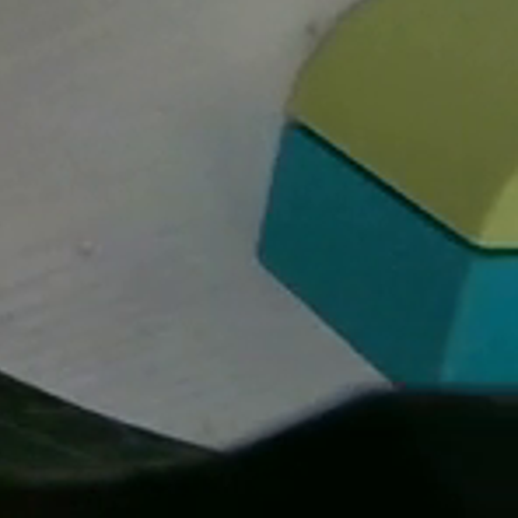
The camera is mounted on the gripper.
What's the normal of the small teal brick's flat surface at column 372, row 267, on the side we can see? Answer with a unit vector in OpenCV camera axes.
[-0.84, 0.09, -0.53]
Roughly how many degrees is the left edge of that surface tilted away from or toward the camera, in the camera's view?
54 deg away
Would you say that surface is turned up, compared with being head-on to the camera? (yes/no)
No
